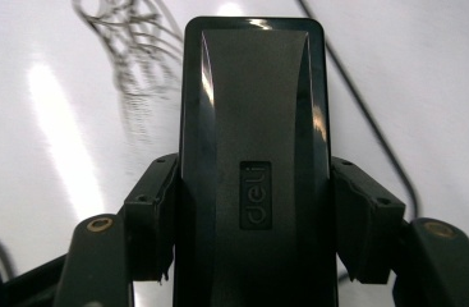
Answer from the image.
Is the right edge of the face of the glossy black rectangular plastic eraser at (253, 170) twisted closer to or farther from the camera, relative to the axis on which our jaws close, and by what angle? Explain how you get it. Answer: Normal (right, down, forward): (0.02, -0.16, -0.99)
Line between the fingertips: (1.00, 0.01, 0.05)
Result: closer to the camera by 2°
